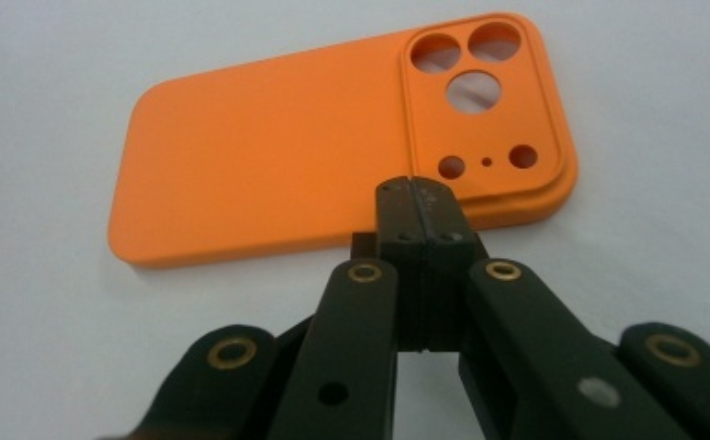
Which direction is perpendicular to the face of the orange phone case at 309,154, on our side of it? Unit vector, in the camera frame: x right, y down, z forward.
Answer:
(-0.26, -0.34, -0.90)
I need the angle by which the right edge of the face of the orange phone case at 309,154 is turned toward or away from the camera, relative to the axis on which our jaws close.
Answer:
toward the camera by 12°
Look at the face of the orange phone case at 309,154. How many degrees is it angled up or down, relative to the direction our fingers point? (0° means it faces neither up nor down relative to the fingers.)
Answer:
up by 38°
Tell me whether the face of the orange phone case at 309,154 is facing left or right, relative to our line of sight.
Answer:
left
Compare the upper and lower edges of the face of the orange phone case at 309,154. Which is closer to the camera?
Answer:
the lower edge
